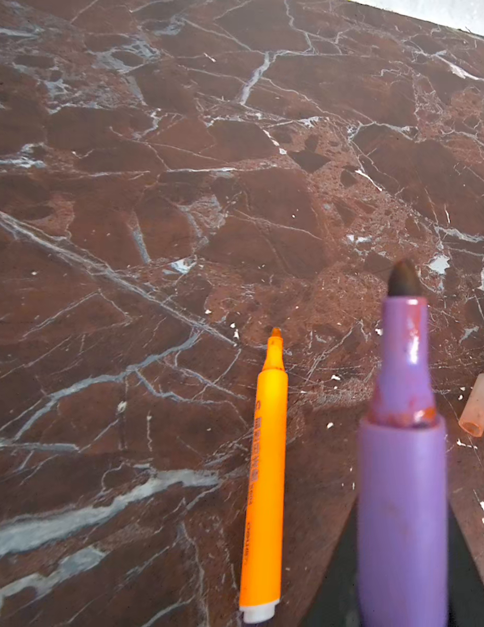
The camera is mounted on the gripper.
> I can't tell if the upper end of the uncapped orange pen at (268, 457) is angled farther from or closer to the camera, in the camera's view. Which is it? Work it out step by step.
Ends: upper (275, 328); lower (259, 622)
Axis, lower to upper (right, down, forward): (0.09, -0.88, 0.46)
Result: Farther from the camera.
